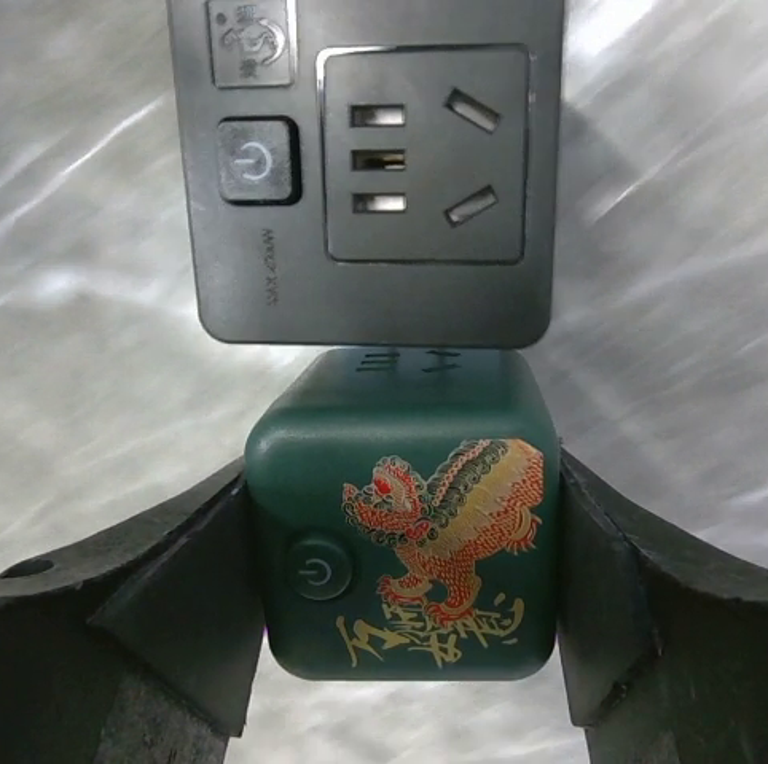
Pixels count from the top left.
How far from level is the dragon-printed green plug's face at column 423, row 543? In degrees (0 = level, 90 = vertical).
7 degrees

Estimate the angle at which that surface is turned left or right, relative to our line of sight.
8 degrees left

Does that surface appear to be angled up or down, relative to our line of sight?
down

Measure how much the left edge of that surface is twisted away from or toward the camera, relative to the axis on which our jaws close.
5 degrees away

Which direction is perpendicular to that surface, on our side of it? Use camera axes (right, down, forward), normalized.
x=-0.18, y=0.25, z=-0.95

